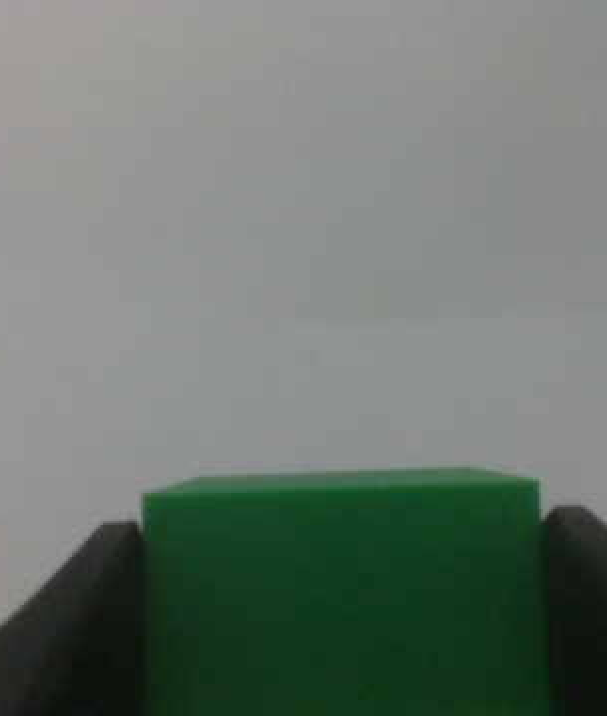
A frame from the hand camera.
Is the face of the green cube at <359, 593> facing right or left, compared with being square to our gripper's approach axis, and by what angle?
3° right.
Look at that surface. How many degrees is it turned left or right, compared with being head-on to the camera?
4° right.
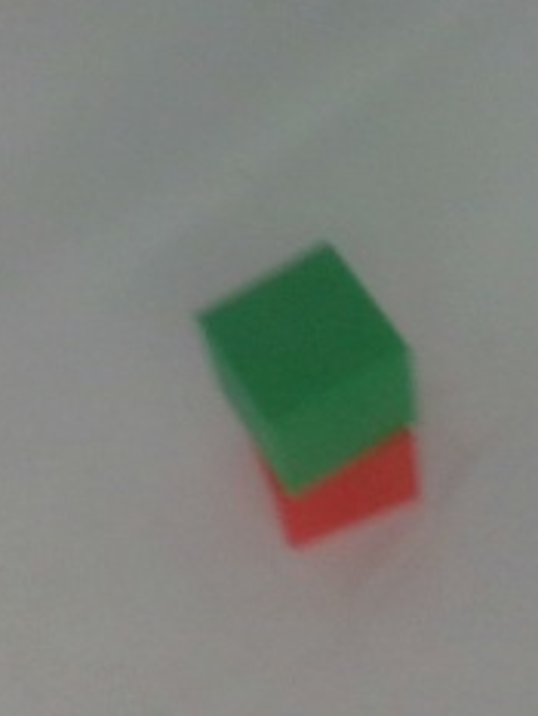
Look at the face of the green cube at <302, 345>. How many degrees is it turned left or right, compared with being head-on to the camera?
9° left.
